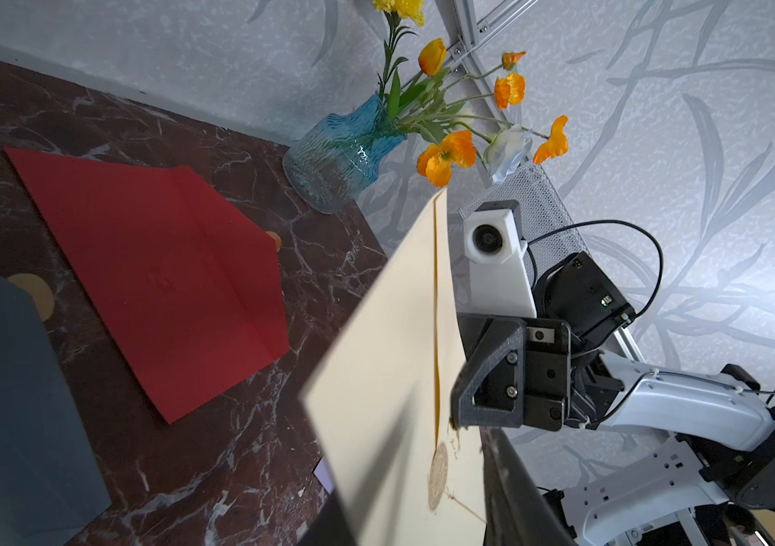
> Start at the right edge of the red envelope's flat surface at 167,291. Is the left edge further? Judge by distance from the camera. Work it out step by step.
Normal (right, down, forward): [0.78, -0.48, -0.40]
Result: No
